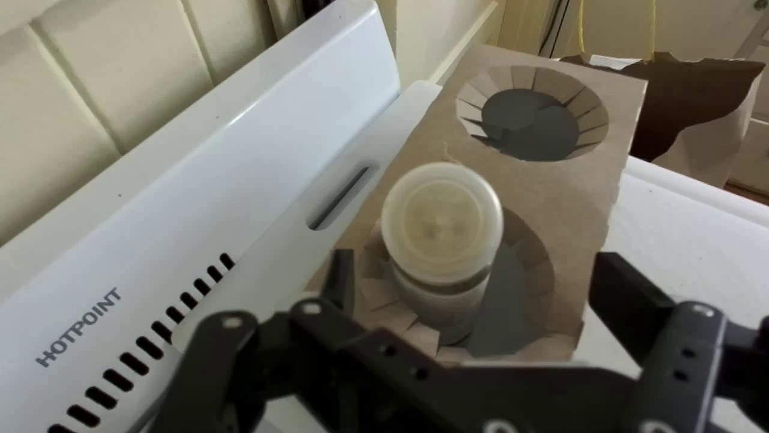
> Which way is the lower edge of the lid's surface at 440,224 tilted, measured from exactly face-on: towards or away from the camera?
towards the camera
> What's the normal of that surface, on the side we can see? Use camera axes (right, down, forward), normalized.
x=-0.12, y=-0.20, z=-0.97
